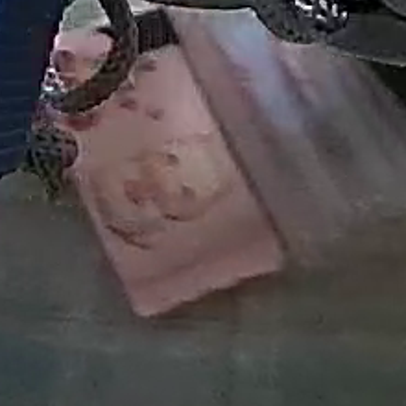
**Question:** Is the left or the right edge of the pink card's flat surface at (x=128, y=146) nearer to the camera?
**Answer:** the right edge

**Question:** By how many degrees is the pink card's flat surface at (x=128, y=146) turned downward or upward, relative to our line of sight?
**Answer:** upward by 26 degrees

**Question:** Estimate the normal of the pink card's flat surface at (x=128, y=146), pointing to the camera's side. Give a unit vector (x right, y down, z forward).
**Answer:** x=-0.14, y=-0.38, z=-0.91

